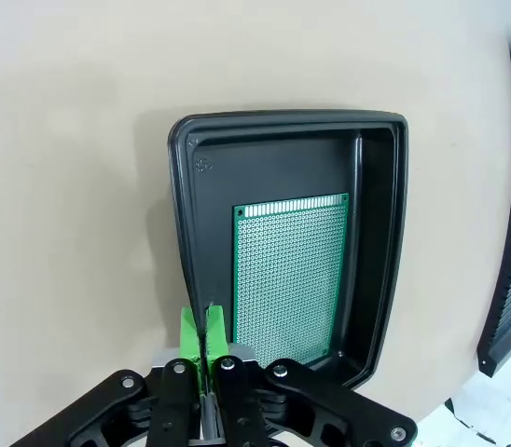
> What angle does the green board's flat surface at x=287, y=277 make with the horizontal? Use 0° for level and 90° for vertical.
2°.
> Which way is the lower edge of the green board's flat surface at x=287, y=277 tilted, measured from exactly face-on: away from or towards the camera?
Away.
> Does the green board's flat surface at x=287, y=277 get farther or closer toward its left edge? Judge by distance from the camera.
Closer.
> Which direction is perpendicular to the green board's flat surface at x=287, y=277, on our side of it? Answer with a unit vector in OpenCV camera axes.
[0.47, 0.26, -0.84]
